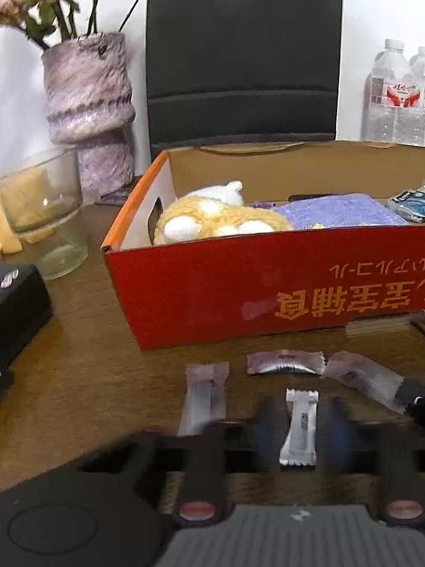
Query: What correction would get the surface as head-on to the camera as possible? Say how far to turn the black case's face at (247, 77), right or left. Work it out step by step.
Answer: Normal (right, down, forward): x=0.01, y=0.53, z=-0.85
Result: Turn it left by 4 degrees.
